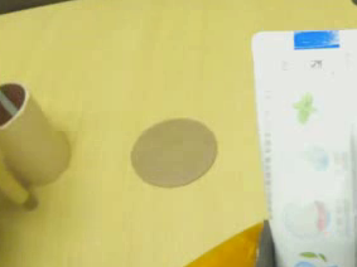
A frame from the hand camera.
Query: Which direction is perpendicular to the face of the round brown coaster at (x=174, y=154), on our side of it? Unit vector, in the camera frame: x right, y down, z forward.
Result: [-0.27, -0.62, -0.74]
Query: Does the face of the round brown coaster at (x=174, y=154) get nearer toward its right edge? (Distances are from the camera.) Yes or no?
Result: yes
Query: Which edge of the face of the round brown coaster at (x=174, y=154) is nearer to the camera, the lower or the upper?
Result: the lower edge
